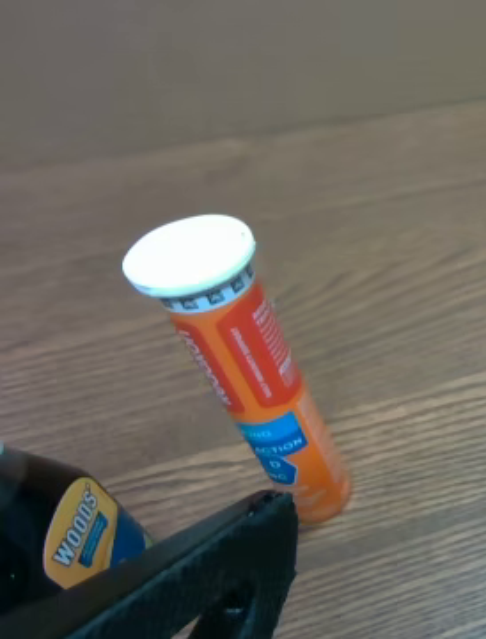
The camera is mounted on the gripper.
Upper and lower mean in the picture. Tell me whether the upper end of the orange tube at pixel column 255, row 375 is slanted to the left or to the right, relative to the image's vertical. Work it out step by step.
Ends: upper column 172, row 222; lower column 333, row 516
Result: left
